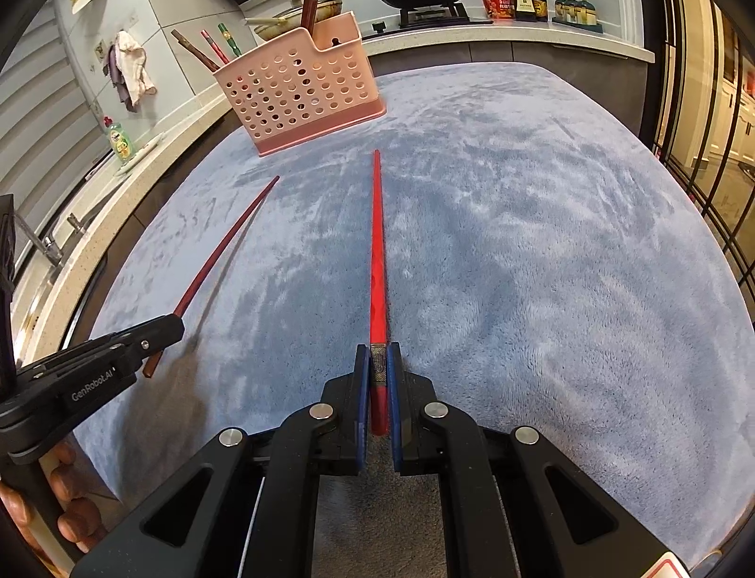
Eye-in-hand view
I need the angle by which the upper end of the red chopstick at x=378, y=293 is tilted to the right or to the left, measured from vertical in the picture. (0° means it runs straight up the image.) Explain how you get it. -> Ends: upper x=377, y=150; lower x=379, y=435
Result: 0 deg
